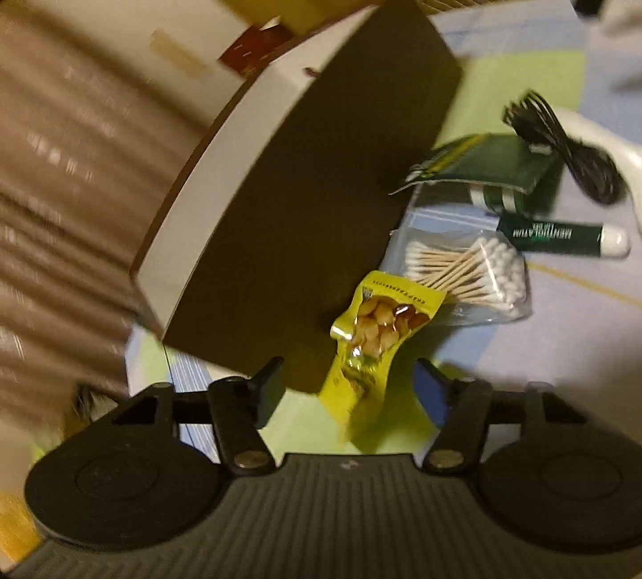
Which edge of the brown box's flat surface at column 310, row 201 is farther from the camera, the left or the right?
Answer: the right edge
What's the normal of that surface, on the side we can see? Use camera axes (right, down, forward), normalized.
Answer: x=0.60, y=0.21, z=-0.77
